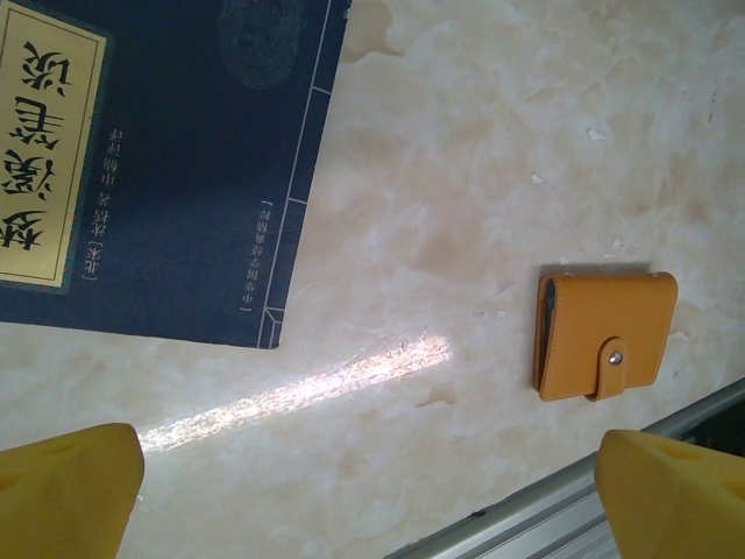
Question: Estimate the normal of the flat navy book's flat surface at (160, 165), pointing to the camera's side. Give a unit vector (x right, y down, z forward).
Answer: [0.46, 0.16, -0.87]

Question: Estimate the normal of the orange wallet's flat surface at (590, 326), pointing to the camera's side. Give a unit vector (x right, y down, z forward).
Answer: [0.39, 0.17, -0.91]

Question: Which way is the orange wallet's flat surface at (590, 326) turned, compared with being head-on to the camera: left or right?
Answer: Right

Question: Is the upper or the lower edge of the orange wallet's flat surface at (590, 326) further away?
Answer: The lower edge

